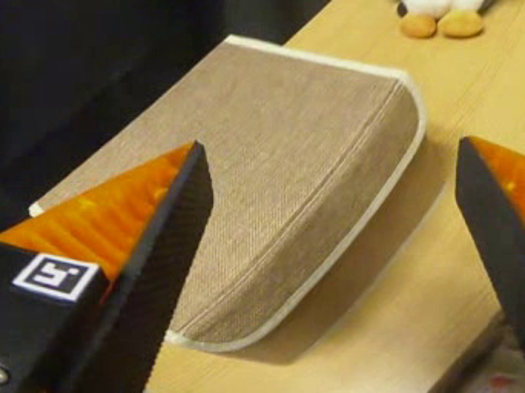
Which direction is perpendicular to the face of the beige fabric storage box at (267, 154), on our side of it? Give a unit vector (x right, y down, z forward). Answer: (-0.45, -0.45, -0.77)
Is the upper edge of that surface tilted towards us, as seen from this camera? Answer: No.
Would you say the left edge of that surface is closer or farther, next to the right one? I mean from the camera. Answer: Farther.
